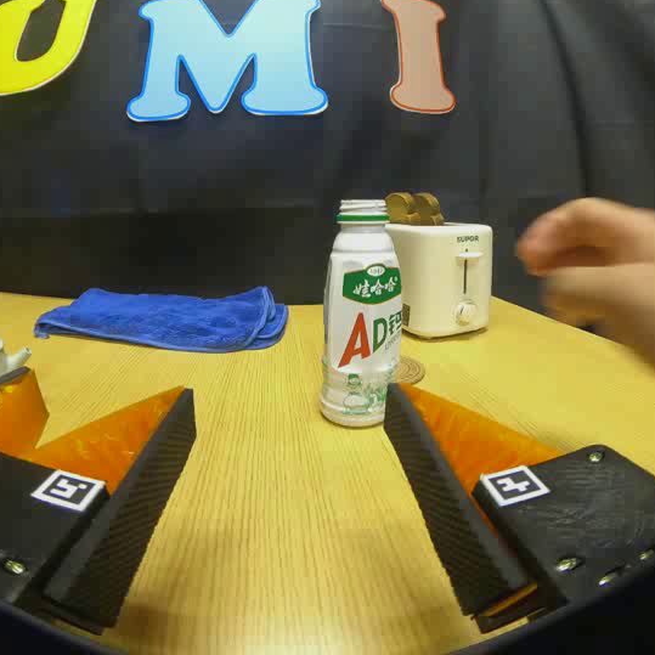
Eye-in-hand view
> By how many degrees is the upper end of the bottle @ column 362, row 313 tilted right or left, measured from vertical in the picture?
4° right
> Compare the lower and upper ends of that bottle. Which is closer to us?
upper
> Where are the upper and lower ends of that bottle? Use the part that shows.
column 368, row 199 and column 350, row 426
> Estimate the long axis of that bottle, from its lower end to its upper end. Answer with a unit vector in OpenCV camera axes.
(0.05, -0.96, -0.29)
